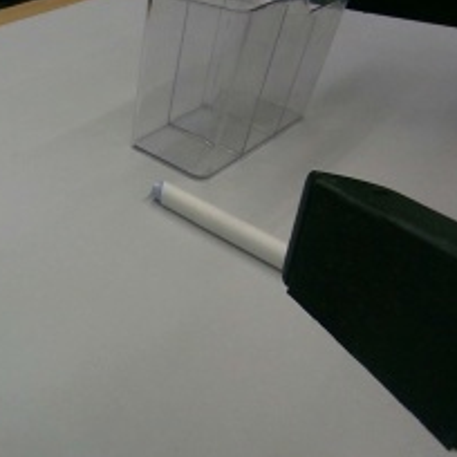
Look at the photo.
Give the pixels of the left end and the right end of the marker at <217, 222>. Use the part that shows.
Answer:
<152, 188> and <289, 259>
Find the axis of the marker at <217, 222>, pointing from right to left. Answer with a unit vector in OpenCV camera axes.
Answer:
(-0.84, -0.47, 0.28)
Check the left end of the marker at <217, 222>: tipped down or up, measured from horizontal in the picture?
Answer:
Up.
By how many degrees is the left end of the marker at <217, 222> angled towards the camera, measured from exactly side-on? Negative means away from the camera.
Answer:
-18
